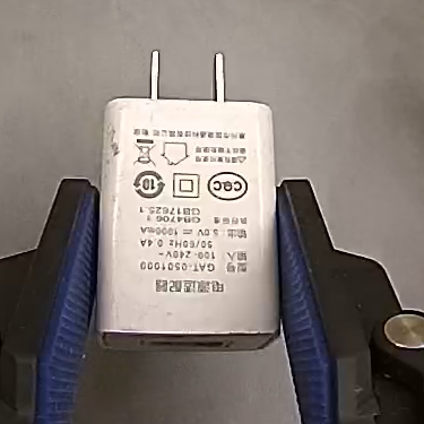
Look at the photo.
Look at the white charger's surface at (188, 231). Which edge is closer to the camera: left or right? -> Left
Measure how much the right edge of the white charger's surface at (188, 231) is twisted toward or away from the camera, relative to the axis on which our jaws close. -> Away by 7 deg
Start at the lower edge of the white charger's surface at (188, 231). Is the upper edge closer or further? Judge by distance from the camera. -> Further
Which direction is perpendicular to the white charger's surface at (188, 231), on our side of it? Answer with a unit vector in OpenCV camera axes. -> [0.17, -0.27, -0.95]
